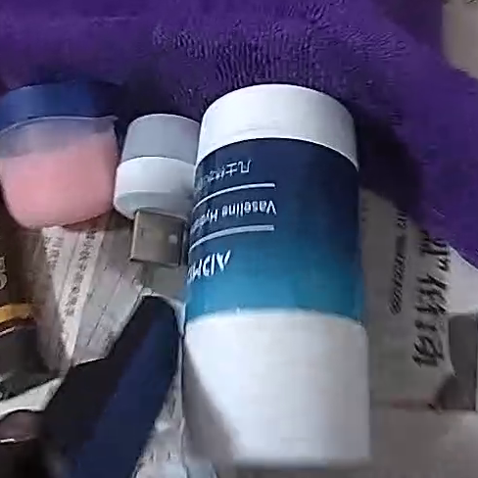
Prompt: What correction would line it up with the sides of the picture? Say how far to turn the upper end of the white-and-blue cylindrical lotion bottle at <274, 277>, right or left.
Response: Turn it 2° left.

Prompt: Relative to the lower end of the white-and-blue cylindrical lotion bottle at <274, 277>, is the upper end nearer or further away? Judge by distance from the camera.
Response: Further away.

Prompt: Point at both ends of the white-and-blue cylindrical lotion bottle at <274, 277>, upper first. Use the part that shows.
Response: <284, 84> and <270, 468>

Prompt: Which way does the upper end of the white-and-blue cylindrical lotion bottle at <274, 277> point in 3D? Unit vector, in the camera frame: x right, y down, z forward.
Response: x=0.07, y=-0.93, z=0.35

